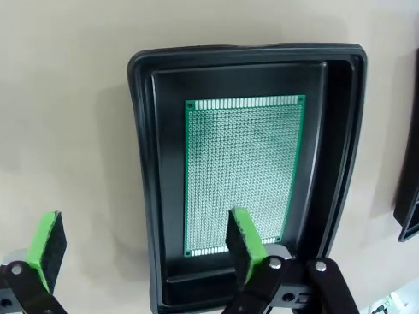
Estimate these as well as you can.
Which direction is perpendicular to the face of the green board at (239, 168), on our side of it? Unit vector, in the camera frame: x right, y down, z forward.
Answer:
[0.25, 0.43, -0.87]
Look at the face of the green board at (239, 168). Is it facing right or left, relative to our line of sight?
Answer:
Right.
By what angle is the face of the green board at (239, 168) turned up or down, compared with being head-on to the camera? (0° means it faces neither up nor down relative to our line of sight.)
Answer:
29 degrees down.
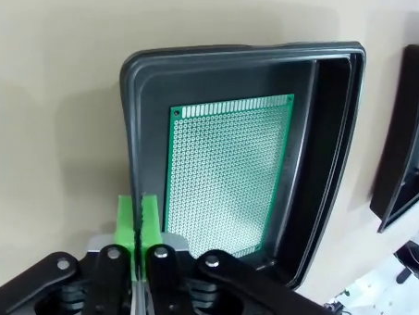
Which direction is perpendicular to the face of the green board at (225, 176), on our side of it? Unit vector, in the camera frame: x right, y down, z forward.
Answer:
[0.48, 0.48, -0.73]
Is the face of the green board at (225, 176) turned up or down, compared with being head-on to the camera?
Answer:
Down.
